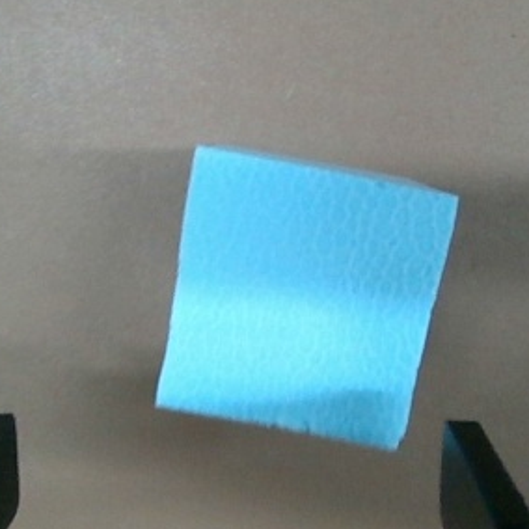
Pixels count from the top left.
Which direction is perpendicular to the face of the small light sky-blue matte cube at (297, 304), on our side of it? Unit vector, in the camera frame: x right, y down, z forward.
x=0.01, y=0.18, z=-0.98
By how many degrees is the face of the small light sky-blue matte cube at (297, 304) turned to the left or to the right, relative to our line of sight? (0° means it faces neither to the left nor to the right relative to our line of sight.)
3° right.
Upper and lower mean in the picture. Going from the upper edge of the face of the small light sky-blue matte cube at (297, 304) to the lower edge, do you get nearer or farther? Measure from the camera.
Farther.
